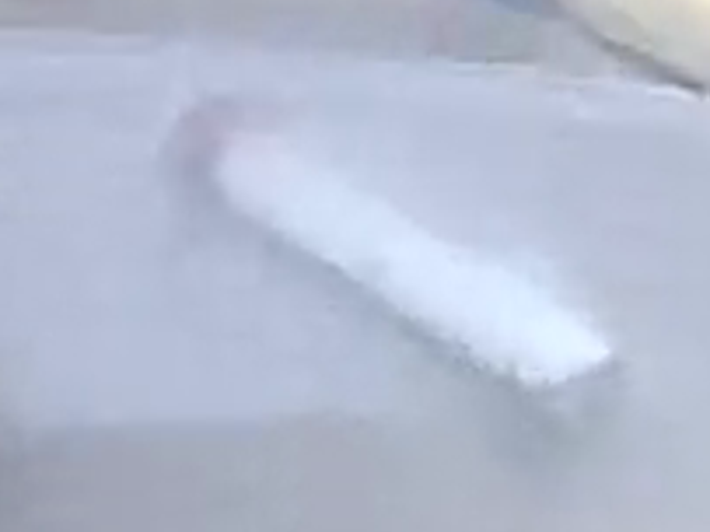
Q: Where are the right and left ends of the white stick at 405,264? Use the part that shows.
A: 602,388 and 204,147
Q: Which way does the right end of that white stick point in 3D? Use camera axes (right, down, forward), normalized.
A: (0.62, 0.35, 0.70)
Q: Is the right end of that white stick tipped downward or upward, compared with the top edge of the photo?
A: Down.
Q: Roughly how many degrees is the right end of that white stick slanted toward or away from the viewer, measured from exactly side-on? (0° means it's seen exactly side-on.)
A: 46° away.
